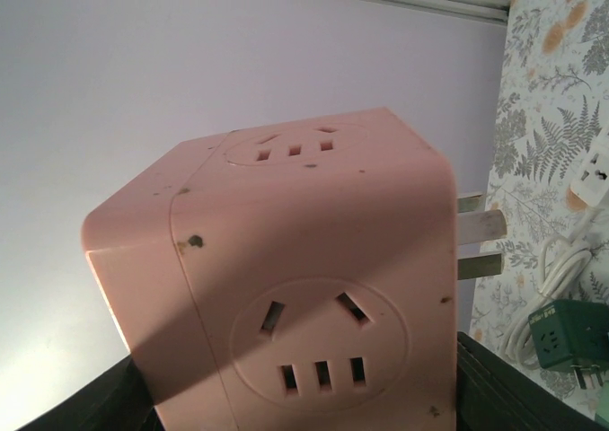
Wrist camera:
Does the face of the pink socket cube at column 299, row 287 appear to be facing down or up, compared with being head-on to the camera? down
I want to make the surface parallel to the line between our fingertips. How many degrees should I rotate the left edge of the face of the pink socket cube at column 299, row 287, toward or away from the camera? turn it 1 degree away from the camera
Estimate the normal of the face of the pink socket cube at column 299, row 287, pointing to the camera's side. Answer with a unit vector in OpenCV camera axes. x=0.00, y=0.40, z=-0.92
